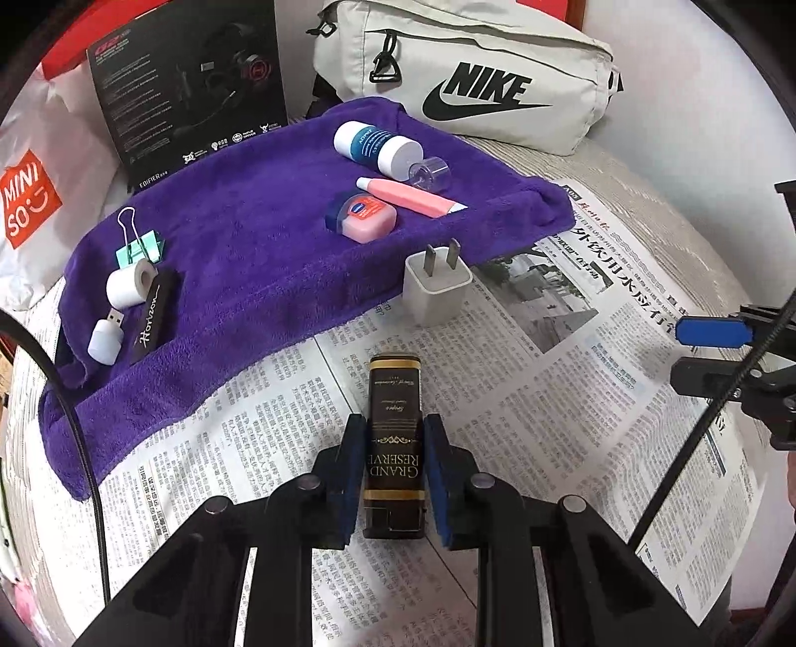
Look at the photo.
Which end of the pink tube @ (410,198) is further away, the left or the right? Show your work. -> Ends: right (462,216); left (356,182)
Axis, left to right (right, down, forward): x=0.86, y=0.43, z=-0.28
Result: The left end.
